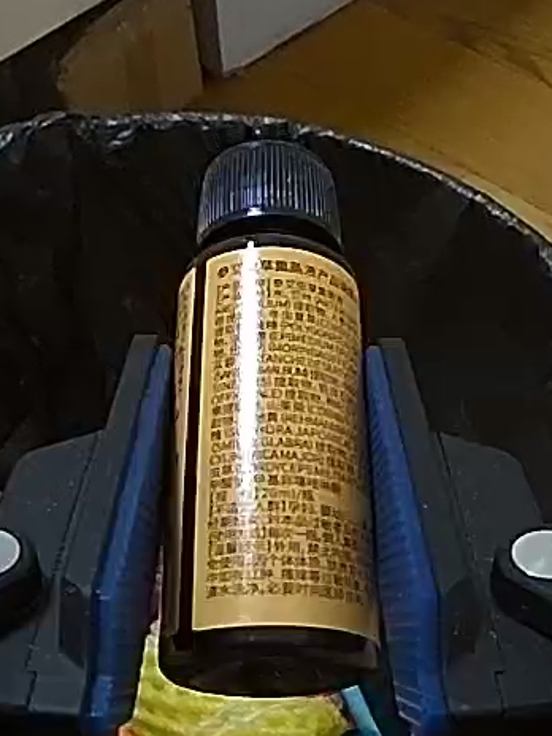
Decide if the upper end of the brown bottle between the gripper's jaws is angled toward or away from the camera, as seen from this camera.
away from the camera

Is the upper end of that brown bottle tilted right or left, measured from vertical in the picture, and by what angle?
0°

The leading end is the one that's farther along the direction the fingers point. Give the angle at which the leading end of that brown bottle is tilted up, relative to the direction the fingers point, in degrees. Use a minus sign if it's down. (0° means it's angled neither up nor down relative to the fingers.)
30

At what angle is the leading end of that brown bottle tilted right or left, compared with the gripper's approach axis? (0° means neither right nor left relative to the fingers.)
0°

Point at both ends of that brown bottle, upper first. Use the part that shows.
x=273, y=141 and x=269, y=695

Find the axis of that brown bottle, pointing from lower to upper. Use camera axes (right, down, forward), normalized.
[0.00, -0.86, 0.52]

